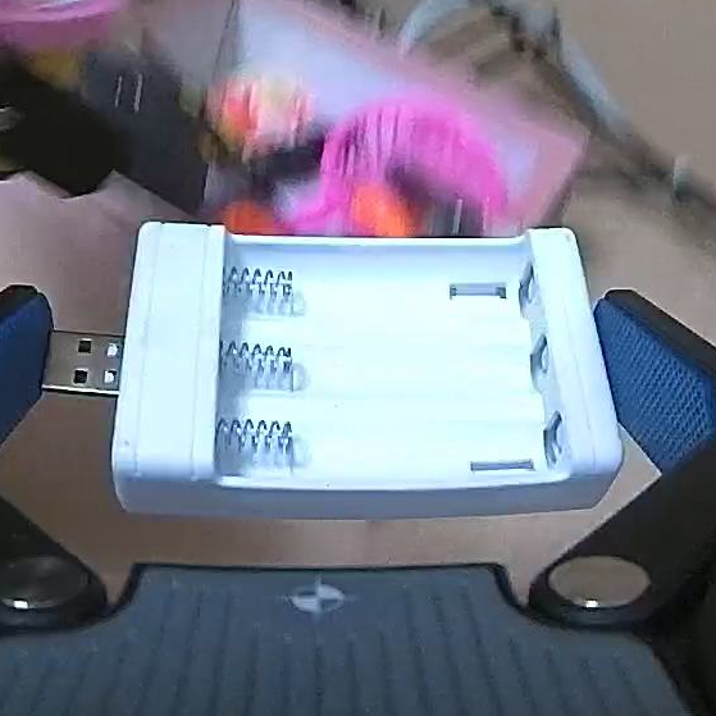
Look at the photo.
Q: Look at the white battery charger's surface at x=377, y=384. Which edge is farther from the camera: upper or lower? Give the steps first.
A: Normal (right, down, forward): [0.05, -0.53, -0.85]
Result: upper
